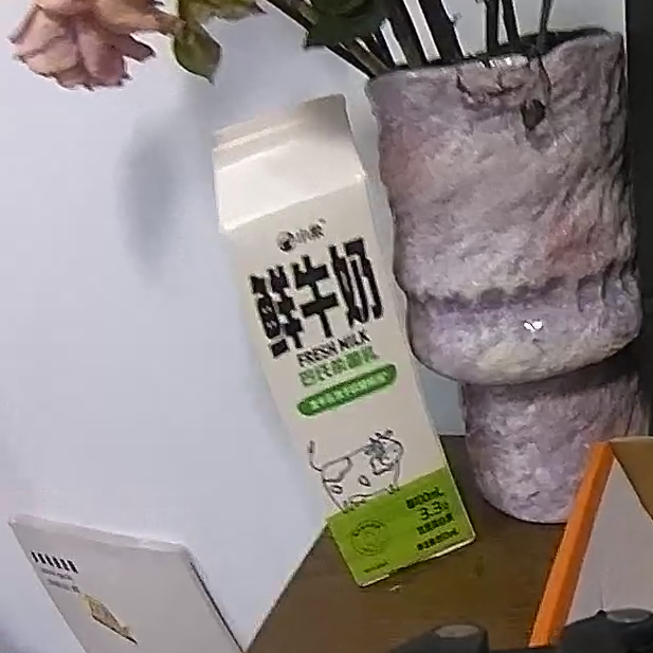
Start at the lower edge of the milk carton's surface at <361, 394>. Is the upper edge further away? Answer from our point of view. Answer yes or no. No.
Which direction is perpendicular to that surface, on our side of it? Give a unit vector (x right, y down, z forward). x=0.06, y=0.30, z=-0.95
